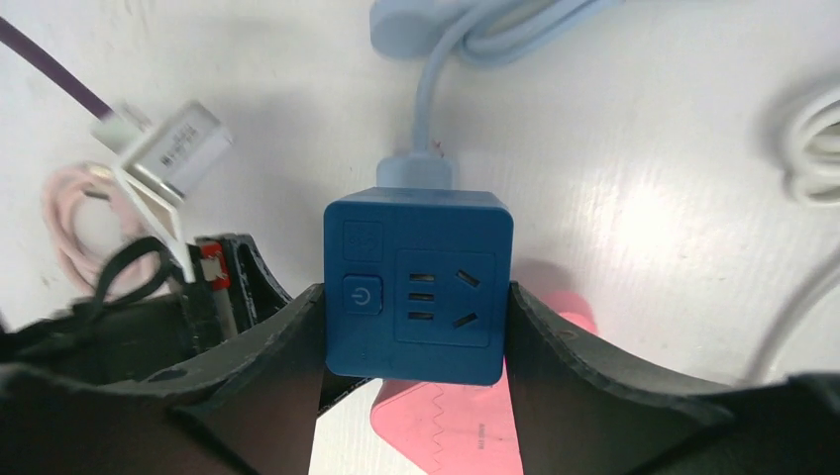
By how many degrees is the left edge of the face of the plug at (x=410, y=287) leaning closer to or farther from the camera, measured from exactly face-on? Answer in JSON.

{"direction": "farther", "degrees": 8}

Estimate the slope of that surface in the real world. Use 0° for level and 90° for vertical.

8°

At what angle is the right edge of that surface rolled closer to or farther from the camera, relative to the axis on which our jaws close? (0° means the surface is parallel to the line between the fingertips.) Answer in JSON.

{"direction": "closer", "degrees": 7}

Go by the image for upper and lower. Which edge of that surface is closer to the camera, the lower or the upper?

Upper

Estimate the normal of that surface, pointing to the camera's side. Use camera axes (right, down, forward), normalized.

x=-0.11, y=0.21, z=-0.97

